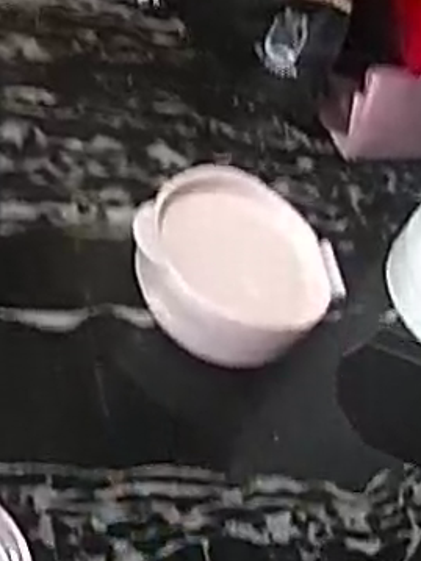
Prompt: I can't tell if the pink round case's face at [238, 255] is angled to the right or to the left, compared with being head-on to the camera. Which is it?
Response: Right

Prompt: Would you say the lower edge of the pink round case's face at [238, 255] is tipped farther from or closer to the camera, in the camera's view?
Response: Closer

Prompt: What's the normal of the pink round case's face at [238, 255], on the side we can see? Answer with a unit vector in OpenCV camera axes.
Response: x=0.32, y=-0.59, z=-0.74

